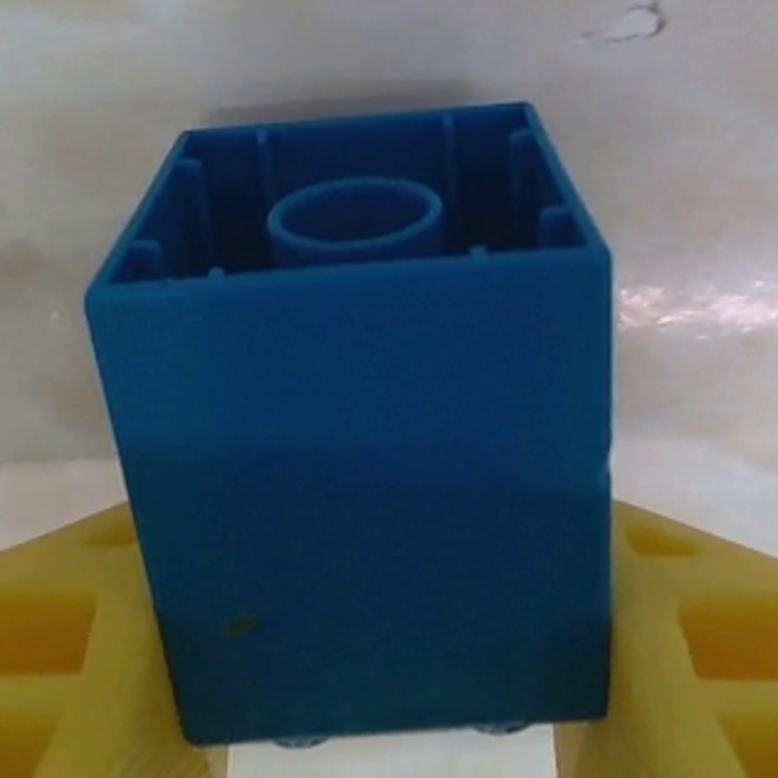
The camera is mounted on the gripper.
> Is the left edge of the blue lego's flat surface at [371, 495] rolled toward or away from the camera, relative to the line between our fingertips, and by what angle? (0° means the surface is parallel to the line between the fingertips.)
0°
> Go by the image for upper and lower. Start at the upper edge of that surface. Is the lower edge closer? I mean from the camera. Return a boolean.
false
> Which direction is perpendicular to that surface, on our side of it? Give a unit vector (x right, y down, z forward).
(0.00, 0.52, -0.86)
